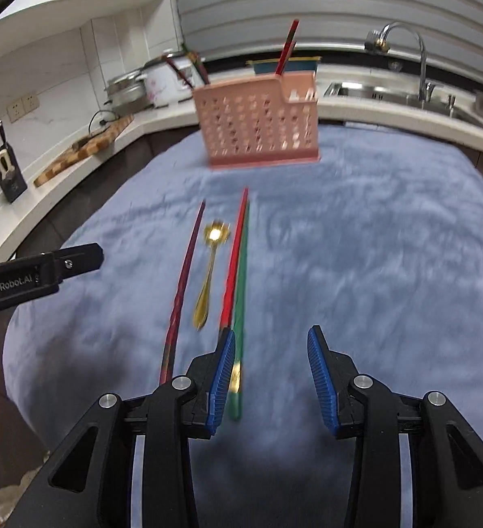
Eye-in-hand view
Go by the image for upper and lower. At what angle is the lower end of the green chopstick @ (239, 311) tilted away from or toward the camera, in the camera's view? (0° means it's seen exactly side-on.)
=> Toward the camera by 40°.
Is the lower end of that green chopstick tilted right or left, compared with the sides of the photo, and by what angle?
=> Left by 3°.
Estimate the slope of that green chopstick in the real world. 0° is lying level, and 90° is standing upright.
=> 1°.
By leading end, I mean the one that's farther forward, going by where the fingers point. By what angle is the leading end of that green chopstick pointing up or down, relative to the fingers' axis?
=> Up by 34°.
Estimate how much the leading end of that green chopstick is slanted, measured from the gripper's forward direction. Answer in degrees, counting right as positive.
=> -2
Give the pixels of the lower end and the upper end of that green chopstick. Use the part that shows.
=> (236, 420) and (247, 202)
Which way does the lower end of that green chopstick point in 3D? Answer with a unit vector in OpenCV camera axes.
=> [-0.05, 0.73, -0.69]
